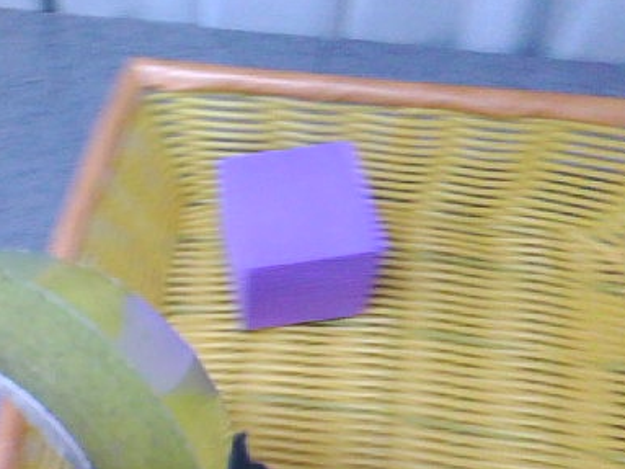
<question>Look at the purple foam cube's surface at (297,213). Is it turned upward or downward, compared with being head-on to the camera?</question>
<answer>Up.</answer>
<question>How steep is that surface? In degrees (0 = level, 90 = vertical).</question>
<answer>4 degrees.</answer>
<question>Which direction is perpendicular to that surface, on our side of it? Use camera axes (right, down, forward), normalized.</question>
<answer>(0.11, -0.54, -0.83)</answer>
